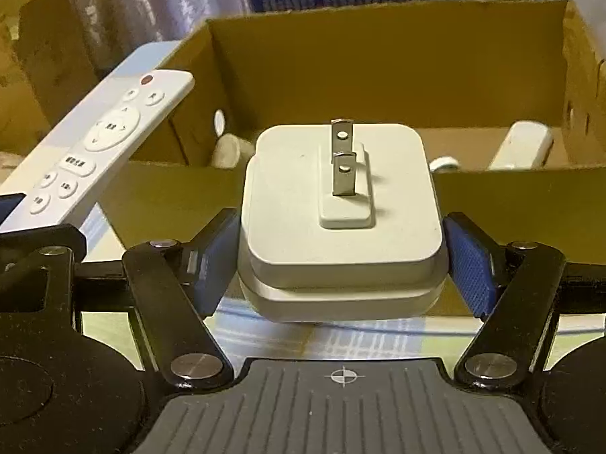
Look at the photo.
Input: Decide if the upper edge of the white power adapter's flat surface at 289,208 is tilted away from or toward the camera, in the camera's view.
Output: away
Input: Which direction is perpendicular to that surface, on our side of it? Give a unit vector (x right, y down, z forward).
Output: x=-0.06, y=-0.59, z=-0.80
